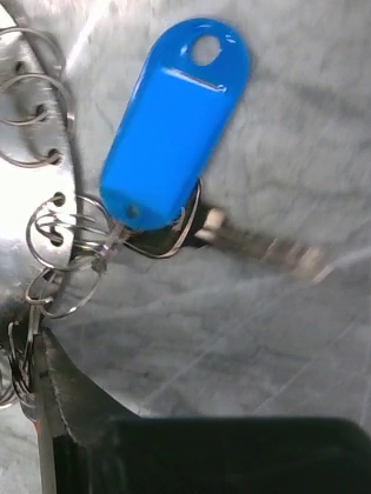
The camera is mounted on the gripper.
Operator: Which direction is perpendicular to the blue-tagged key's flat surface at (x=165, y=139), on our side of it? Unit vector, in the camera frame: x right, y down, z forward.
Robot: [-0.06, 0.33, -0.94]
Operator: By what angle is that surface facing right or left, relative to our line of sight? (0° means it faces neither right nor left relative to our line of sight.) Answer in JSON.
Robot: {"direction": "left", "degrees": 6}
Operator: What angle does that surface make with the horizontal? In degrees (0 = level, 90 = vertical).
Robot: 2 degrees
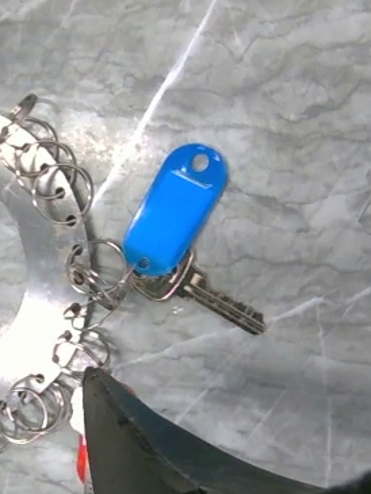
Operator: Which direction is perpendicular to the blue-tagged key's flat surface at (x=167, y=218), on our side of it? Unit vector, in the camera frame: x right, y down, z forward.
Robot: [-0.15, 0.01, -0.99]
